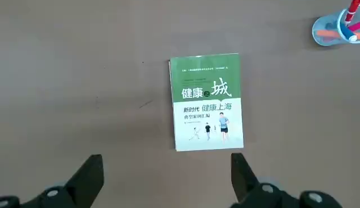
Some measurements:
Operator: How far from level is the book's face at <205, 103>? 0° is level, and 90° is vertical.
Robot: 1 degree
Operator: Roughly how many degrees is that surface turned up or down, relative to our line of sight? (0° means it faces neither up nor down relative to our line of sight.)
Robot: down by 9 degrees
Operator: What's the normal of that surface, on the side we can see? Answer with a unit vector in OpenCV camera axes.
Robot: [0.01, 0.16, -0.99]
